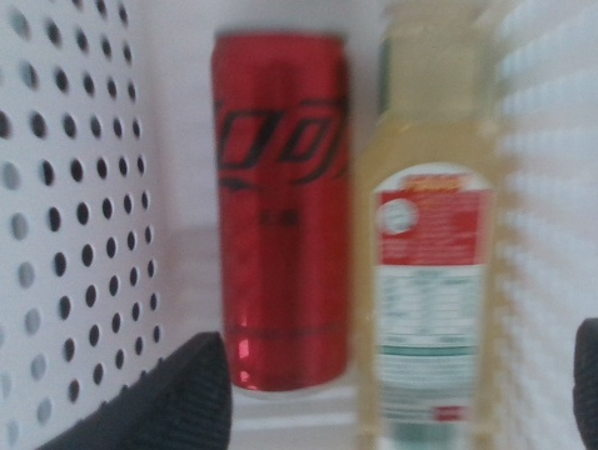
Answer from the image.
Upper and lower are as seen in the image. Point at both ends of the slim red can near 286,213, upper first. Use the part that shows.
281,33 and 290,390

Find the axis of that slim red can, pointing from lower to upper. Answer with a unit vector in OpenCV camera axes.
(-0.02, -0.99, -0.14)

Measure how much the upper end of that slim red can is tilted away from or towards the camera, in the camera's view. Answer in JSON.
{"direction": "towards", "degrees": 7}

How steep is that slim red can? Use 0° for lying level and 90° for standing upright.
3°.

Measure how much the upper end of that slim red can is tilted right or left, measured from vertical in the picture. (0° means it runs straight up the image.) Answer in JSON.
{"direction": "left", "degrees": 1}

